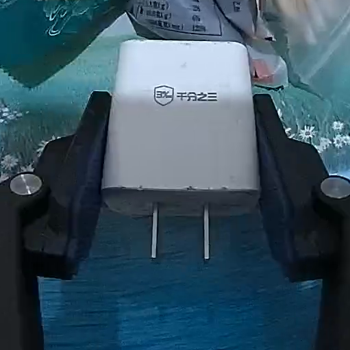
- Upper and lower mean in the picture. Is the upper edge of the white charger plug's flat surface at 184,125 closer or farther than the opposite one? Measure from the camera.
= farther
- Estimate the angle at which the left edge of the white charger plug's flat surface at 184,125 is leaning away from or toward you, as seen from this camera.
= 1° toward me
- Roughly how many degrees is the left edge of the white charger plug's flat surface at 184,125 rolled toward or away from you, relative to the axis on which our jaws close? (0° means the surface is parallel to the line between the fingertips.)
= 0°
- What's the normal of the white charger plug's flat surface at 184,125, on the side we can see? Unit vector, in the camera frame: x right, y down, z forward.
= x=0.00, y=-0.27, z=-0.96
